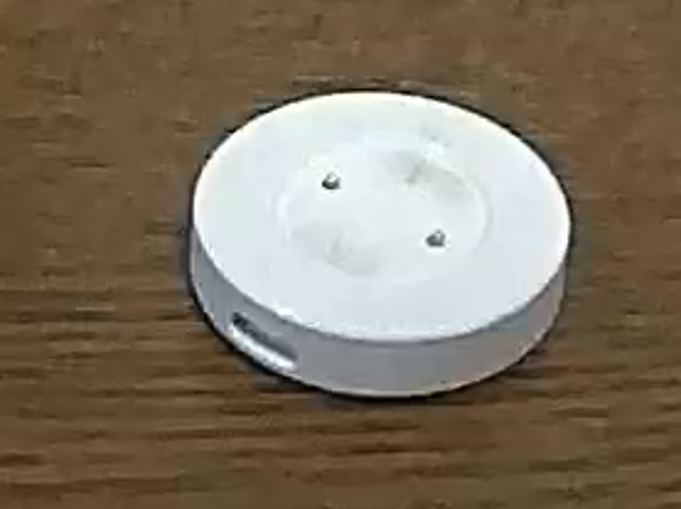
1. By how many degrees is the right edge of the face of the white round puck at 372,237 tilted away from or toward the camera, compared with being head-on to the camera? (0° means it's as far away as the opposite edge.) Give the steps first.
Normal (right, down, forward): [0.07, -0.73, -0.68]
Result: away by 7°
